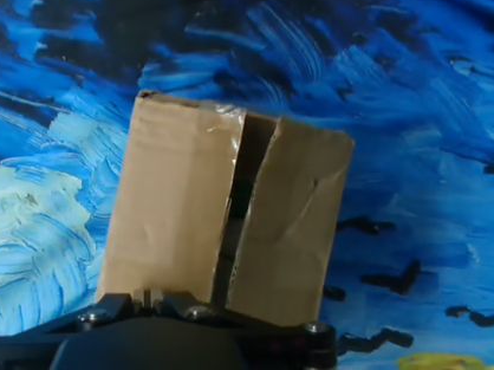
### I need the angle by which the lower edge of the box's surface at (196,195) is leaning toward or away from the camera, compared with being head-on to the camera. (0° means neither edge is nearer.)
3° away

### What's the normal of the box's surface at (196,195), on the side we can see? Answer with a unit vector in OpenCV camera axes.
x=0.04, y=0.04, z=-1.00

